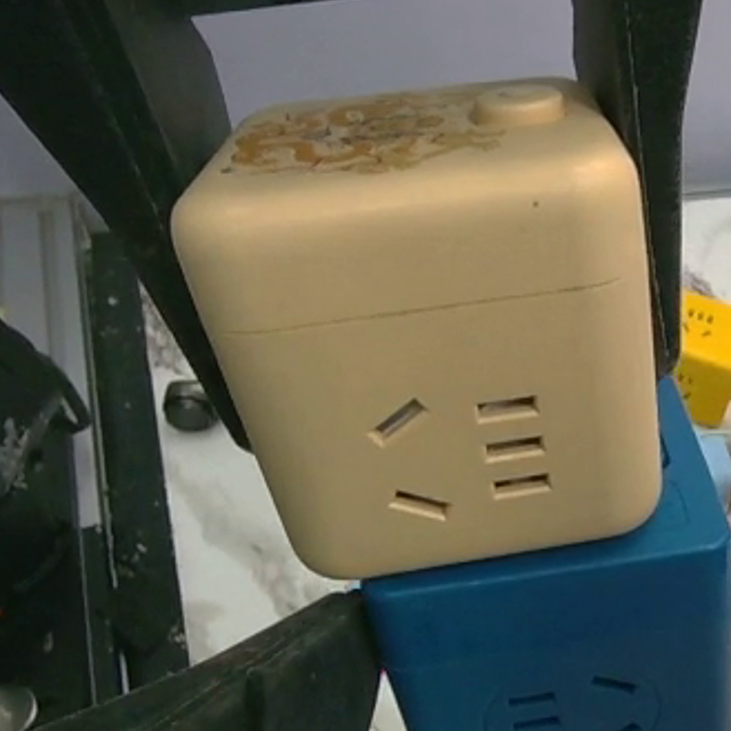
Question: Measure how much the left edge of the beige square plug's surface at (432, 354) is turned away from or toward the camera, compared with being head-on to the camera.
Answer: 2° away

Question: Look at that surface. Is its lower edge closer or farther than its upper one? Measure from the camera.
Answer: farther

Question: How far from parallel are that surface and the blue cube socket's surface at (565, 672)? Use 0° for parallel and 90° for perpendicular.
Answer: 3°

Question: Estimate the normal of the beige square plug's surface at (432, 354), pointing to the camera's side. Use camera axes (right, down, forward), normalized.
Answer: (-0.10, 0.37, -0.92)

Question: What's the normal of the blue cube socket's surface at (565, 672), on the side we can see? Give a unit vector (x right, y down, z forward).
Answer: (-0.07, 0.41, -0.91)

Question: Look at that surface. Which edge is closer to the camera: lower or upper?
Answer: upper

